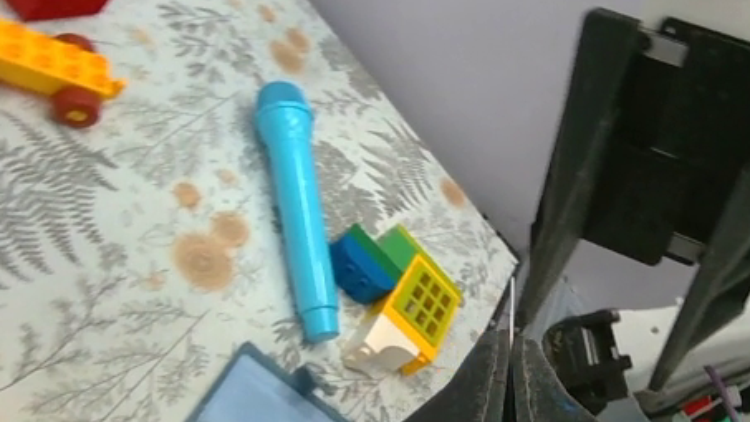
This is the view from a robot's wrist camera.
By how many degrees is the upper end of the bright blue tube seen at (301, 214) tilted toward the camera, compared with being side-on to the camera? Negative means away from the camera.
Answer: -28
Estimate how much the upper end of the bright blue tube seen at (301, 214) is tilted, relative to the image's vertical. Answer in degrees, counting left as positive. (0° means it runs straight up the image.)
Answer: 10
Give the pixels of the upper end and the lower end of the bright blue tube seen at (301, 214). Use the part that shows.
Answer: (278, 81) and (323, 341)
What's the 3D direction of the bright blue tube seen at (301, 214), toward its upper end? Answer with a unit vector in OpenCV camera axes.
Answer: [-0.18, -0.88, 0.44]
